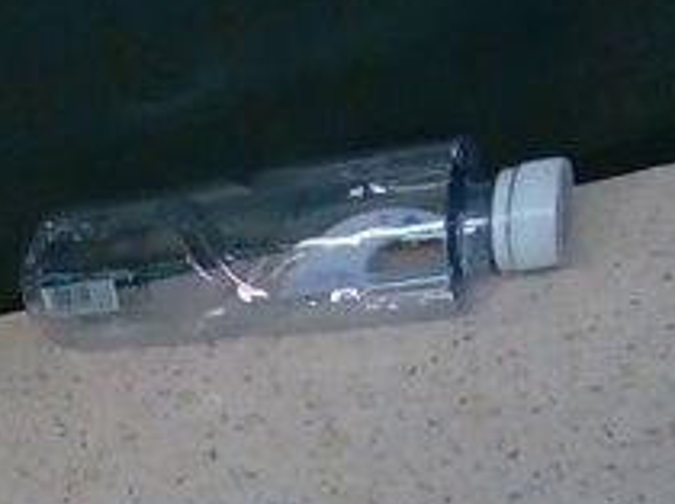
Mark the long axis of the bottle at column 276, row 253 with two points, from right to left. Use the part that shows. column 569, row 209 and column 23, row 292
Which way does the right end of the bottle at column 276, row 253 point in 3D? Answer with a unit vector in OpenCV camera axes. [0.97, -0.08, -0.21]
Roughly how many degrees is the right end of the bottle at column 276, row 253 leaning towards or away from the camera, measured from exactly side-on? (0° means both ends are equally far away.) towards by 15°
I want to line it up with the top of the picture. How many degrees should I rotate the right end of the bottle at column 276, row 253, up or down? turn it down by 9°
